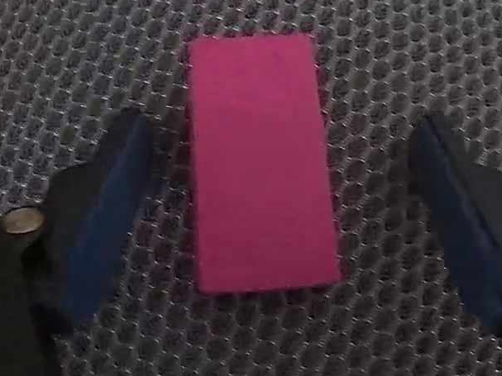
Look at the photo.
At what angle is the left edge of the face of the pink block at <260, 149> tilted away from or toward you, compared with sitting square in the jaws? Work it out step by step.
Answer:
Normal (right, down, forward): x=0.05, y=-0.19, z=-0.98
Line between the fingertips: x=1.00, y=0.01, z=-0.06
Result: 6° toward
